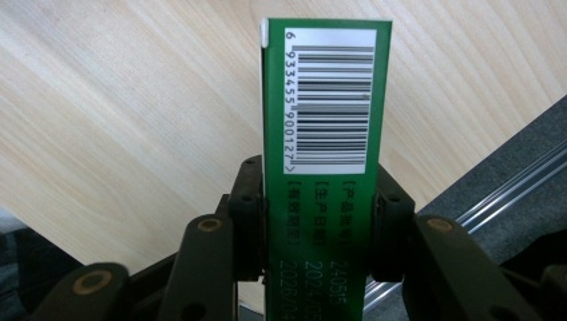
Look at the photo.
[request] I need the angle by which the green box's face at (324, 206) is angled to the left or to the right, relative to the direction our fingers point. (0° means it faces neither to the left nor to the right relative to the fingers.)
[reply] Right by 1 degree
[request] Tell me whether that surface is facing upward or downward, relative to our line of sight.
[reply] Down
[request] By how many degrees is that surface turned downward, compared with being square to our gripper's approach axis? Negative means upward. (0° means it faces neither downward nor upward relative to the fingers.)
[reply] -2
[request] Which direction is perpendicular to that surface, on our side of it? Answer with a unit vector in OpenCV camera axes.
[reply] x=0.03, y=0.27, z=-0.96
